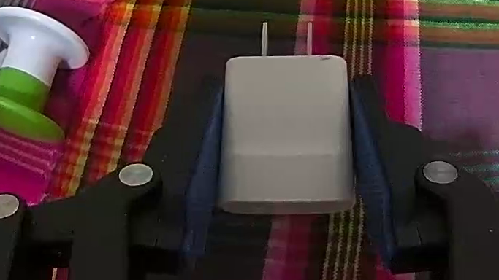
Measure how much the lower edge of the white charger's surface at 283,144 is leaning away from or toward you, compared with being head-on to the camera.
5 degrees toward me

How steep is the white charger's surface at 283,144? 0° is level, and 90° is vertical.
11 degrees

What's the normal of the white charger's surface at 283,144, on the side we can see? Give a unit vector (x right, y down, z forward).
x=-0.07, y=-0.10, z=-0.99

